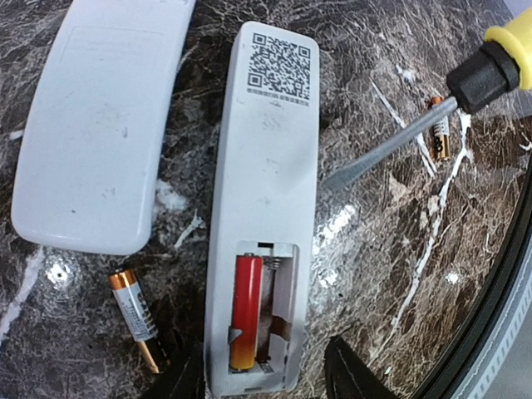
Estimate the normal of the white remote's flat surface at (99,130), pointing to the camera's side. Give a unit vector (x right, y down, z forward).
x=0.35, y=-0.07, z=-0.93
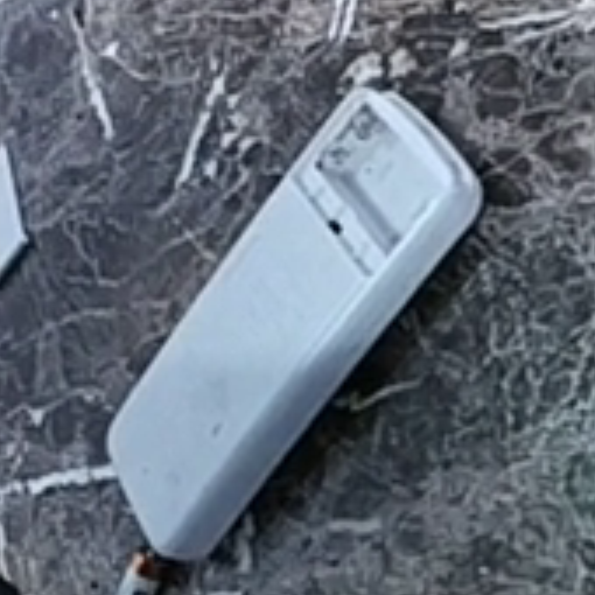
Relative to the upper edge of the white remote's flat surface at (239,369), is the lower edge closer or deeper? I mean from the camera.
Closer.
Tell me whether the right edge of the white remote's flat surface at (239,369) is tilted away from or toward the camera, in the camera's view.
Toward the camera.
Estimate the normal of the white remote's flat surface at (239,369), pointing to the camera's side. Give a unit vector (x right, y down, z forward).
x=-0.70, y=-0.26, z=-0.66
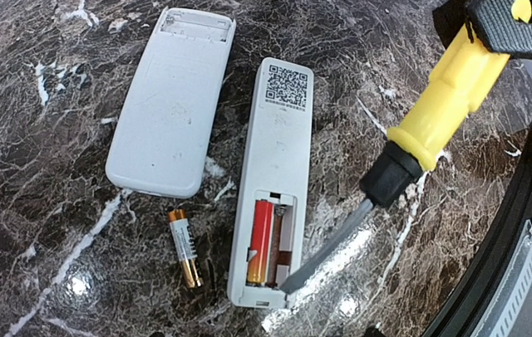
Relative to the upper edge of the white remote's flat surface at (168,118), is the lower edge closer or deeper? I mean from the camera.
Closer.
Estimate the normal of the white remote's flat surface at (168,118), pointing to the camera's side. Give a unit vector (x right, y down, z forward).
x=0.28, y=-0.27, z=-0.92
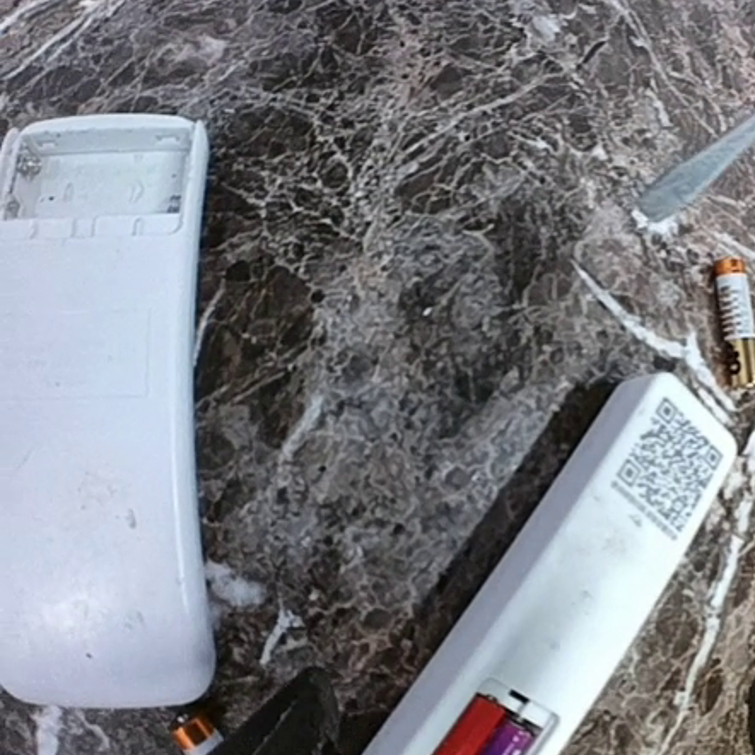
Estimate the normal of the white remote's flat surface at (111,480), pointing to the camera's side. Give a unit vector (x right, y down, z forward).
x=0.19, y=-0.15, z=-0.97
